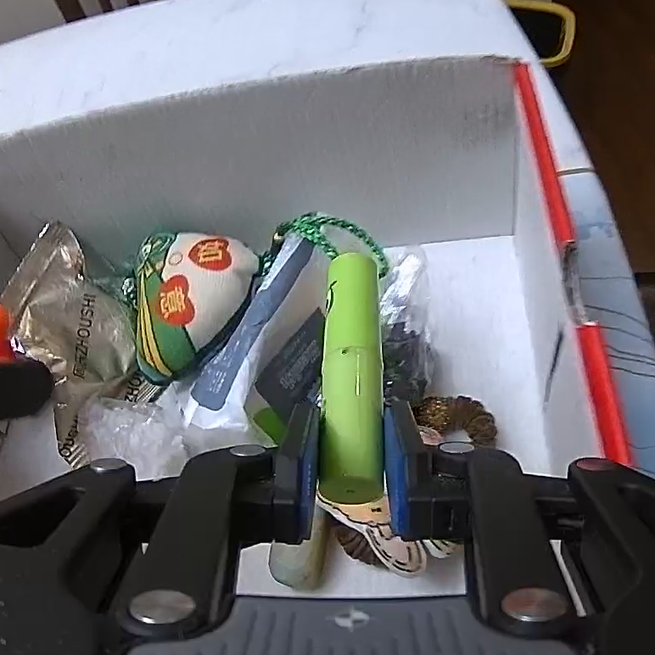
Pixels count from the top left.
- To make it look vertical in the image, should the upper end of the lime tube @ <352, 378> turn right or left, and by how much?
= turn it right by 1°
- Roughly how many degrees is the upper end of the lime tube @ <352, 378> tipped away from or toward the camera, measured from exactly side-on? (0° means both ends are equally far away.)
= away by 43°
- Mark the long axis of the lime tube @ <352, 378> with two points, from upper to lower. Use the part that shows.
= <350, 253> and <353, 503>
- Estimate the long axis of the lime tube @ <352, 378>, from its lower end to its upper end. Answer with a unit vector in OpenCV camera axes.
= x=0.02, y=-0.70, z=0.72
